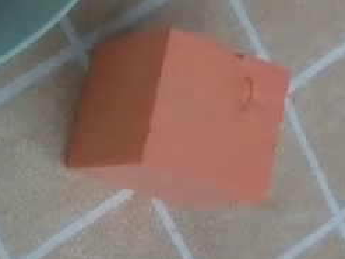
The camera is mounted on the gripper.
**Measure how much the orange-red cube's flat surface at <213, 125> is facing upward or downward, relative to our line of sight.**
6 degrees up

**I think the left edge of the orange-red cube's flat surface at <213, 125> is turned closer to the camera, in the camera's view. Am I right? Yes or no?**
yes

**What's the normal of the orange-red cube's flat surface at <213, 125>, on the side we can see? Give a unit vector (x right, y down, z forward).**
x=0.57, y=-0.08, z=-0.82

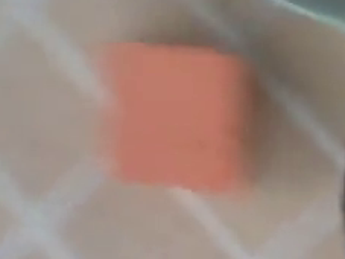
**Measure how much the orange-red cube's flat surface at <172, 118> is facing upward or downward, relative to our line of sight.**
2 degrees down

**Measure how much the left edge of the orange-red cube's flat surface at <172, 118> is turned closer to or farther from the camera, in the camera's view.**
5 degrees farther

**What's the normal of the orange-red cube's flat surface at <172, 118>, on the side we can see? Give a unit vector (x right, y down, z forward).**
x=-0.08, y=0.05, z=-1.00

